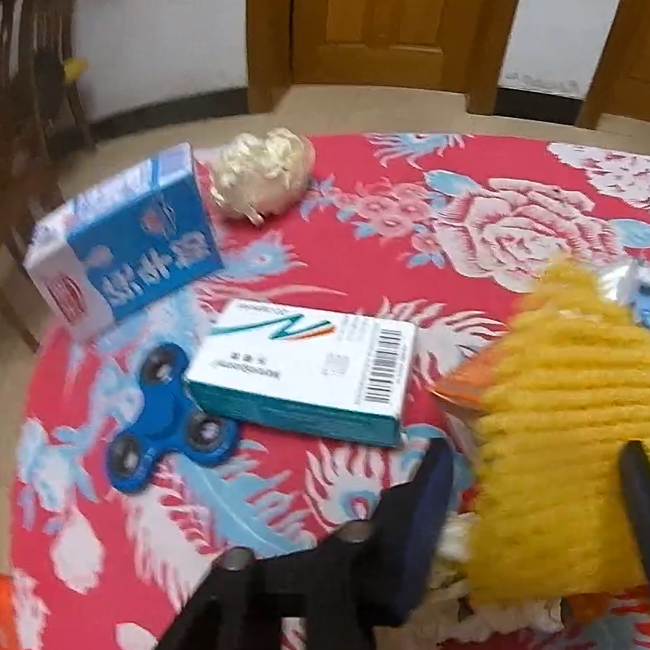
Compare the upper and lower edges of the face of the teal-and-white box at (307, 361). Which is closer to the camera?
lower
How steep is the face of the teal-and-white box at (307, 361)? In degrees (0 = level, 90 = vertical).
10°
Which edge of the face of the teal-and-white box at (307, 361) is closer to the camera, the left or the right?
right
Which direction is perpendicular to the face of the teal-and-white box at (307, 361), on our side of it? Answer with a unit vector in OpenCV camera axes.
[-0.10, -0.72, -0.68]
